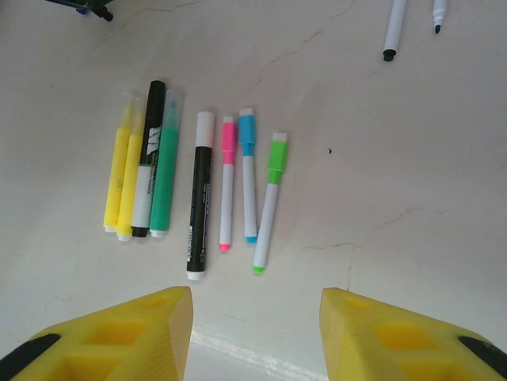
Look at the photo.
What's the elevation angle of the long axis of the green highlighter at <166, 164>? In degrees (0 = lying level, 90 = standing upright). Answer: 1 degree.
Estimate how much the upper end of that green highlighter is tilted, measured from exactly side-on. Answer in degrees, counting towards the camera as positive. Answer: -10
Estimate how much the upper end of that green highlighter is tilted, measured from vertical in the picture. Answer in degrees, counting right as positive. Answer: 7
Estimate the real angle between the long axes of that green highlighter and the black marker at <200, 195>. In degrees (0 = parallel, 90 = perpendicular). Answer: 2 degrees.
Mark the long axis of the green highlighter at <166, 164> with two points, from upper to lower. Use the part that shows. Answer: <175, 89> and <157, 237>
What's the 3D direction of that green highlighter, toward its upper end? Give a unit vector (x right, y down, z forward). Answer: x=0.09, y=-0.99, z=0.11
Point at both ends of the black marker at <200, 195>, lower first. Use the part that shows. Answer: <195, 279> and <206, 111>
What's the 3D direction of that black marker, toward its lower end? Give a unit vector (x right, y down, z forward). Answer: x=-0.05, y=0.99, z=-0.11
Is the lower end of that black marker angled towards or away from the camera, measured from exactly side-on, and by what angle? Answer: 5 degrees towards.
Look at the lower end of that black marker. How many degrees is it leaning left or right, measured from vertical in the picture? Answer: 4 degrees left.
